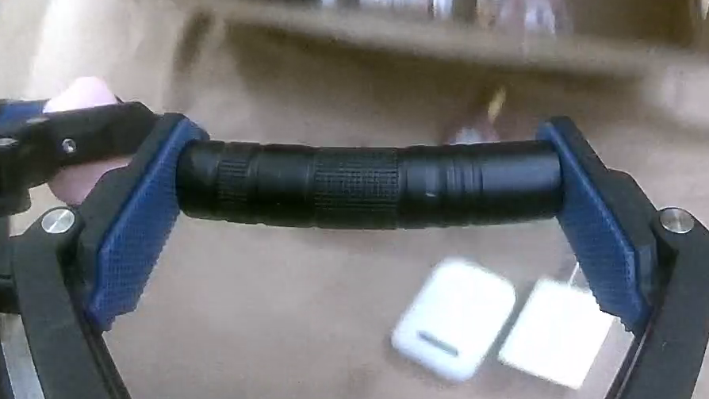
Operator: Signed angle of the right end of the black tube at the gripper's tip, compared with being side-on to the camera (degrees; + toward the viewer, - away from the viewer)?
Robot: 1
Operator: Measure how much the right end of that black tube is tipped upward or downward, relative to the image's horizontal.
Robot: 0°.
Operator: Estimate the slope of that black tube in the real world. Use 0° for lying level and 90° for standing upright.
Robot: 14°.
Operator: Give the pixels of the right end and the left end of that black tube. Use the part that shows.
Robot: column 561, row 180 and column 176, row 177
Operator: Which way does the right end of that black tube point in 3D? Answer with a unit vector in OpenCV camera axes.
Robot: x=1.00, y=0.01, z=-0.04
